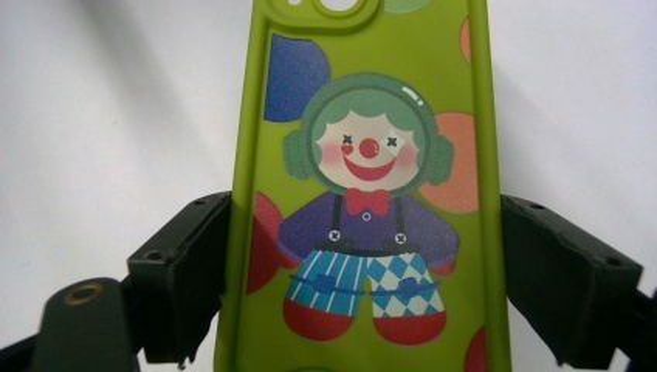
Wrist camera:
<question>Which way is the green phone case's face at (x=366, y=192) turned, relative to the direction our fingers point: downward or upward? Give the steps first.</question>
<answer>Normal (right, down, forward): (-0.03, -0.20, -0.98)
Fingers: (0.00, -0.29, 0.96)
Result: Up.</answer>
